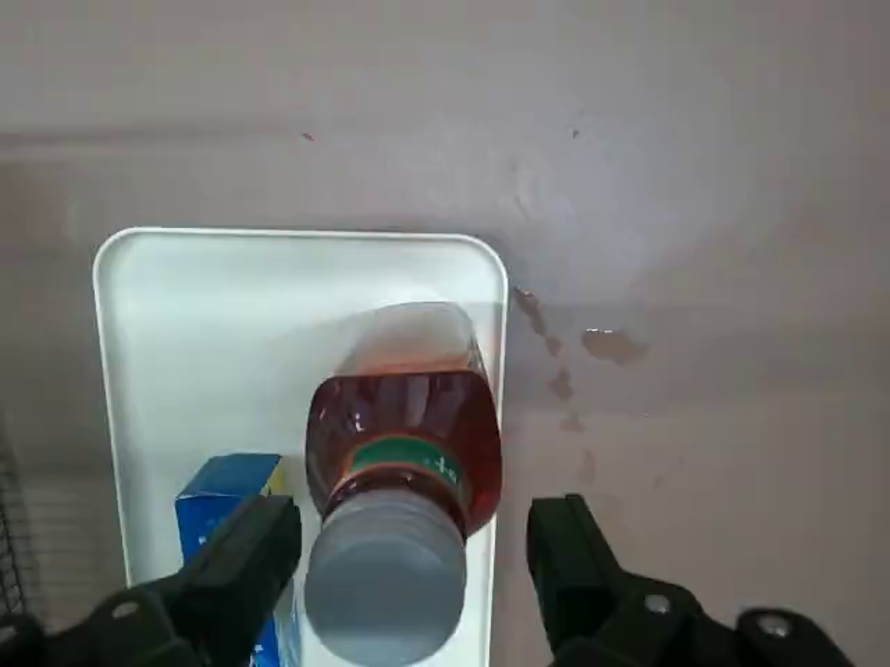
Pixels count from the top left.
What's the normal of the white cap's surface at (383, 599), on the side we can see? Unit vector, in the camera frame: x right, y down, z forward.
x=0.01, y=0.15, z=-0.99
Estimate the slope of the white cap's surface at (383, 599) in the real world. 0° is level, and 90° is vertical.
3°.
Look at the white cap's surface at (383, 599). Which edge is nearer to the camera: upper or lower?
Upper.
